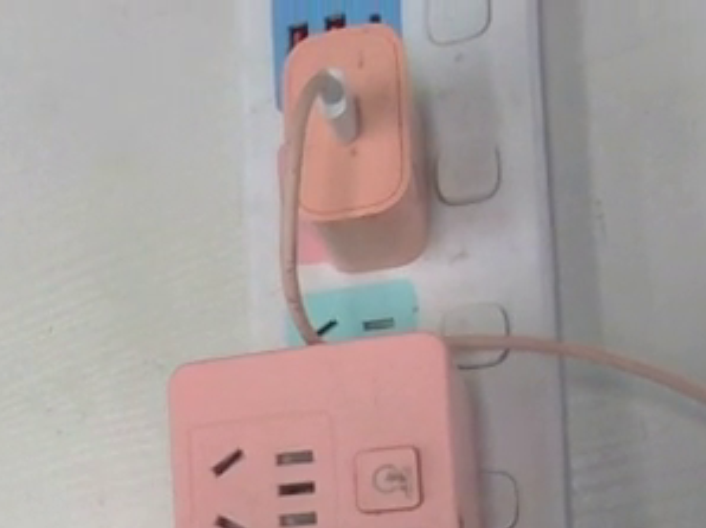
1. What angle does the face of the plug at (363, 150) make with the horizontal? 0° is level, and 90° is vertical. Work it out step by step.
Normal (right, down, forward): (-0.10, -0.23, -0.97)
Up: (-0.20, -0.29, -0.94)
Result: 7 degrees.
